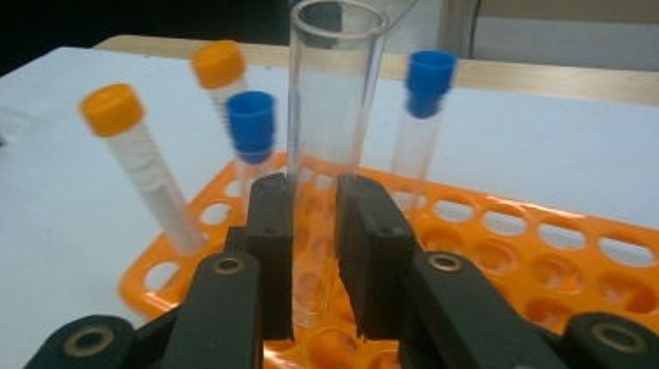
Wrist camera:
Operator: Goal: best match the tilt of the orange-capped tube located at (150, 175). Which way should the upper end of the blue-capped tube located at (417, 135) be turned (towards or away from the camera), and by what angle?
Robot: Turn it away from the camera by 2°.
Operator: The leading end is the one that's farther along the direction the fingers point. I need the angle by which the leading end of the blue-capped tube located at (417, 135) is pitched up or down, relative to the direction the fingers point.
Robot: Down by 59°.
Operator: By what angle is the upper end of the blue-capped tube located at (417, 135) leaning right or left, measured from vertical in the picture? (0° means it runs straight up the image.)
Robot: Right by 10°.
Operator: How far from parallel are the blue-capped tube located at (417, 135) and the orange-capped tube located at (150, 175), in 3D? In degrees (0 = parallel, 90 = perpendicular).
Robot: 6°.
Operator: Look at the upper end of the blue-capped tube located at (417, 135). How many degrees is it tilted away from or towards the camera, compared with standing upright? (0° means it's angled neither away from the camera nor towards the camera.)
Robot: Towards by 3°.
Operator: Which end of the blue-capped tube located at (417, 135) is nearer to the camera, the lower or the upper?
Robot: Upper.
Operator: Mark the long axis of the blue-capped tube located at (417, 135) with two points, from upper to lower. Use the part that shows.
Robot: (432, 51) and (404, 212)
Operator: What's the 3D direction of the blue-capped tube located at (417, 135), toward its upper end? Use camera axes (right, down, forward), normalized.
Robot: [-0.03, -0.71, -0.71]
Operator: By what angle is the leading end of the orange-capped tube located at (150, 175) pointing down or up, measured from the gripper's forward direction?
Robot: Down by 62°.
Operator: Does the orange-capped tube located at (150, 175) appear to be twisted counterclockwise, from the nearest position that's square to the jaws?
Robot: Yes.
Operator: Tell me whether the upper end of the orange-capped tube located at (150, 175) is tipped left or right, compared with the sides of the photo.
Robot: Left.
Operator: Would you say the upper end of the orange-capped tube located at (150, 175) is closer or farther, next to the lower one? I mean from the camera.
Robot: Closer.
